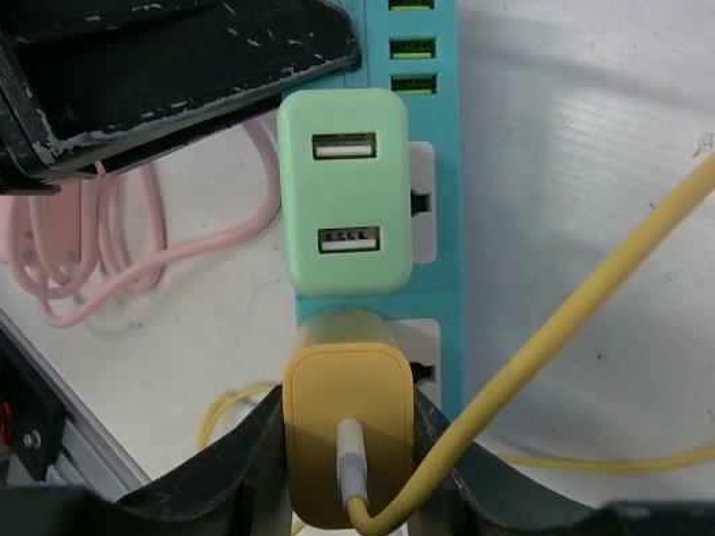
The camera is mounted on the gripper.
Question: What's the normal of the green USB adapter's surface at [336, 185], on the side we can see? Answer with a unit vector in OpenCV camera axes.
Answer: [0.02, 0.08, -1.00]

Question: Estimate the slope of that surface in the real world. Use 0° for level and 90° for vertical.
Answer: 37 deg

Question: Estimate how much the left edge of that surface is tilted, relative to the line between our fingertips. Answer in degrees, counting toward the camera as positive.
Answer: 1

